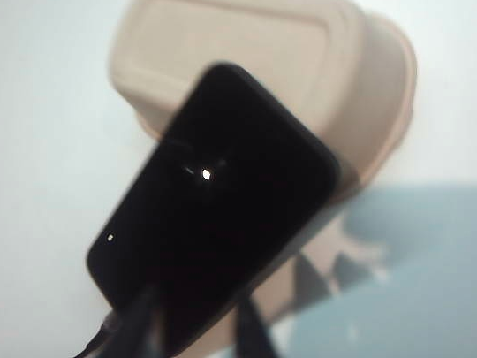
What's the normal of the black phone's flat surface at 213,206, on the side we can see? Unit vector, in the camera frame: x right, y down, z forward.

x=-0.46, y=0.25, z=-0.85

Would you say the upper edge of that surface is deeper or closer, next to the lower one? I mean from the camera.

closer

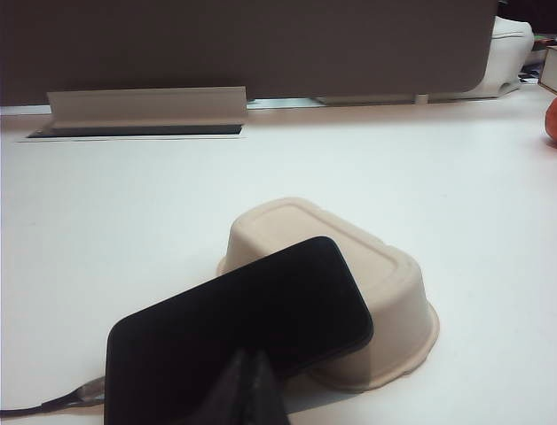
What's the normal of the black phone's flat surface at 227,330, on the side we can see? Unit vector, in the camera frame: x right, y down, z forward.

x=-0.29, y=-0.61, z=-0.73

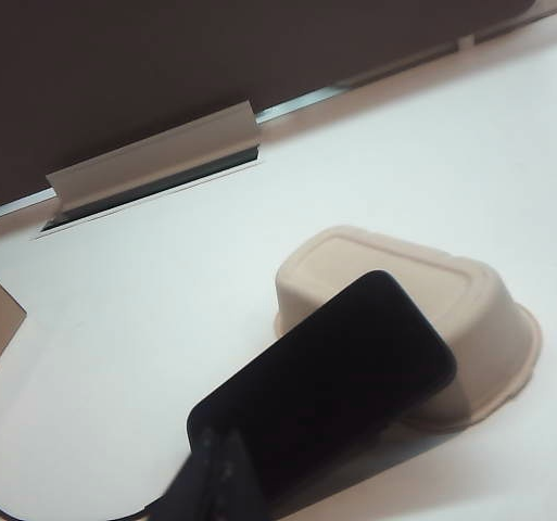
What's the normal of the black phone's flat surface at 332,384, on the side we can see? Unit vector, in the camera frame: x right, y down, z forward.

x=-0.52, y=-0.45, z=-0.72

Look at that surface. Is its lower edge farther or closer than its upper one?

closer

